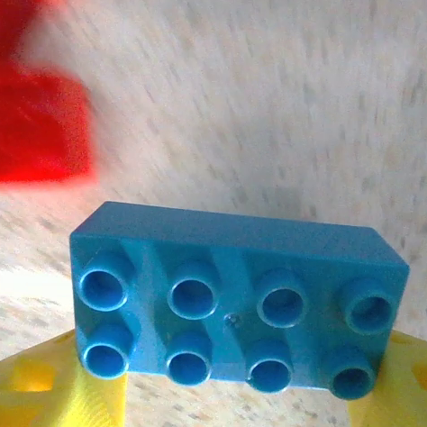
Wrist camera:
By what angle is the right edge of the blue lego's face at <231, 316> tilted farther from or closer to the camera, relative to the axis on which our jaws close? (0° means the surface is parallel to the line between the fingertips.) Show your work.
Normal (right, down, forward): x=-0.07, y=0.34, z=-0.94
Line between the fingertips: x=1.00, y=-0.01, z=-0.06
Result: closer to the camera by 1°
